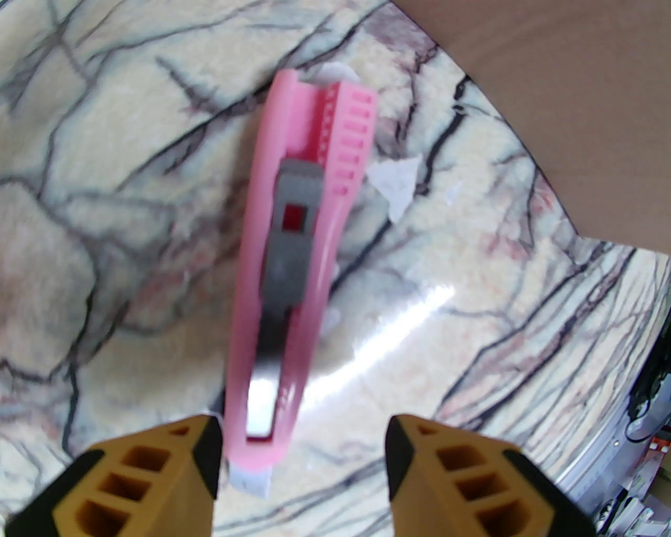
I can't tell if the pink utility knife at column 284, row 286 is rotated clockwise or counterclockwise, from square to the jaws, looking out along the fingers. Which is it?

Clockwise

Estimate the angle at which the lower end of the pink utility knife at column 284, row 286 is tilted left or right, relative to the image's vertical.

Left by 10°

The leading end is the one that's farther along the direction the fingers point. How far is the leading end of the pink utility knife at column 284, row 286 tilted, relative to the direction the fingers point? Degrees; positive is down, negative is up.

-73

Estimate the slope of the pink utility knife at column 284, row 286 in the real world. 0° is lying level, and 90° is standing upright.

3°

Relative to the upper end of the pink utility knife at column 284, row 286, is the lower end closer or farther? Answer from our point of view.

Farther

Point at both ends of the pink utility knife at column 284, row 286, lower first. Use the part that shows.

column 249, row 493 and column 325, row 75

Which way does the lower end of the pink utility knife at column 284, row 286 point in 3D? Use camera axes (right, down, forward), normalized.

(-0.20, 0.97, 0.17)

